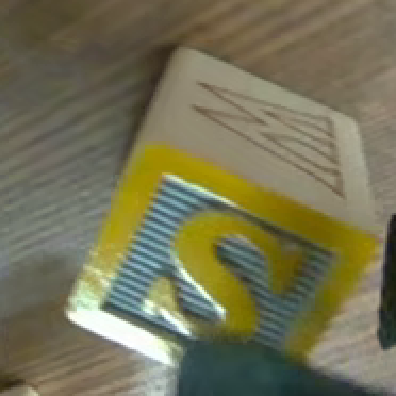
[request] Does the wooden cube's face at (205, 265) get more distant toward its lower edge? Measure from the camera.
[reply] yes
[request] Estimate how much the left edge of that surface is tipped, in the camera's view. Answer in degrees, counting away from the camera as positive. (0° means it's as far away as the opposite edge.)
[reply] 8
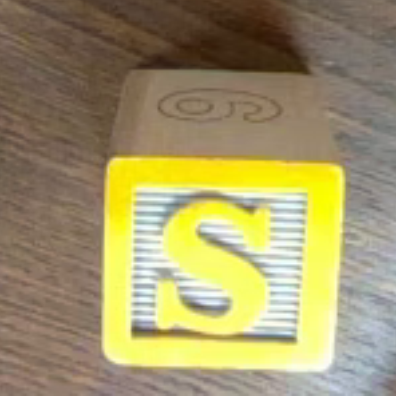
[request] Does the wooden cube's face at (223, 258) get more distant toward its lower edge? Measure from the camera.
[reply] yes
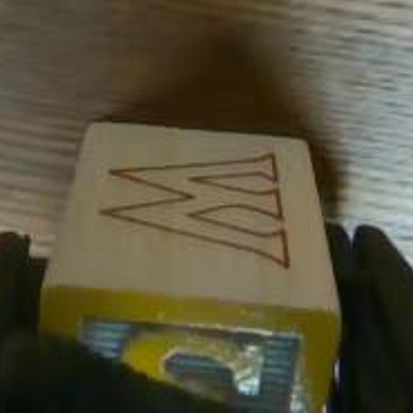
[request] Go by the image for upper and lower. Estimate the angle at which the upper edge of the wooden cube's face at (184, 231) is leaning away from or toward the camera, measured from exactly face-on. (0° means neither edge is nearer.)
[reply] away from the camera by 49°
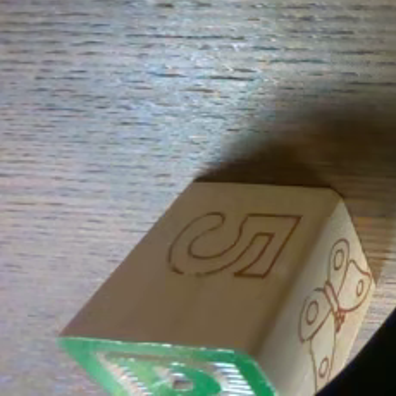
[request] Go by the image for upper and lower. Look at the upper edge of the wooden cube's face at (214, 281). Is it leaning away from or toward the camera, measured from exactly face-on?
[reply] away from the camera
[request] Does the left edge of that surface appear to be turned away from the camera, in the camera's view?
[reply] yes
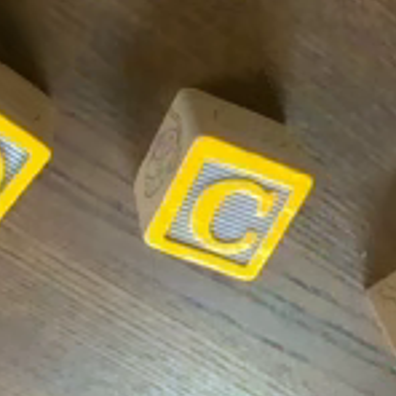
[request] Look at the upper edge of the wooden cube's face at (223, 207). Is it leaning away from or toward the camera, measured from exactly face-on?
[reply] toward the camera
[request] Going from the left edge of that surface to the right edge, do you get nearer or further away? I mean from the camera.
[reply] further away
